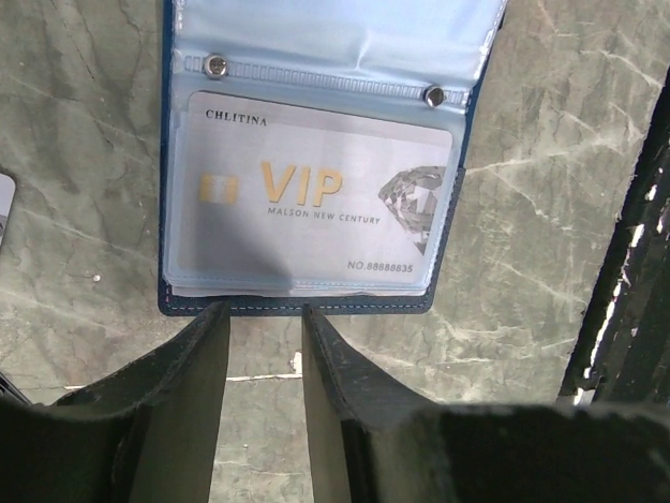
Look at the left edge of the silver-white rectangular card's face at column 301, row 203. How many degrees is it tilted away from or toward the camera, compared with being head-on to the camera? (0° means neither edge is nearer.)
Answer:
Toward the camera by 15°
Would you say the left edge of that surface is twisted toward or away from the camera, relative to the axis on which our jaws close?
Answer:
Toward the camera
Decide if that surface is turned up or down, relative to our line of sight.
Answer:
Down
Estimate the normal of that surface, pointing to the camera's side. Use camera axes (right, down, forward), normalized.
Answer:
x=0.31, y=0.33, z=-0.89
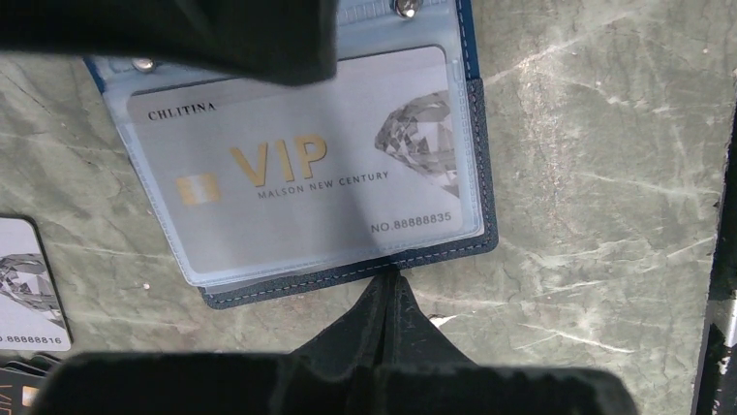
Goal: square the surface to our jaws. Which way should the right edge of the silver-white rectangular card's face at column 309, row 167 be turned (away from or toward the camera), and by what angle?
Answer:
Turn it toward the camera by 5°
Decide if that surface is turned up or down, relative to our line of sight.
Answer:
Down
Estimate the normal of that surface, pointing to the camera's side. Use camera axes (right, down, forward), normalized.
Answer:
x=-0.02, y=0.39, z=-0.92
